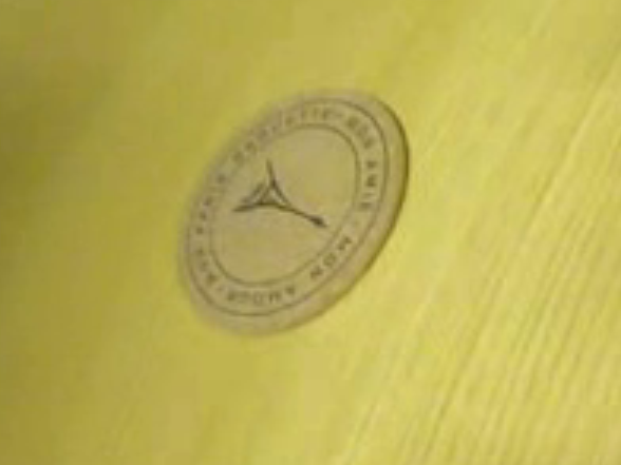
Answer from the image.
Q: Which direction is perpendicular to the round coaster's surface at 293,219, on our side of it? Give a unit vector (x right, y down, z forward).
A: (-0.55, -0.46, -0.70)
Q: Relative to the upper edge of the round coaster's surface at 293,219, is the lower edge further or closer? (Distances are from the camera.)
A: closer
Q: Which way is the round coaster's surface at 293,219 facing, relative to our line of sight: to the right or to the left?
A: to the left
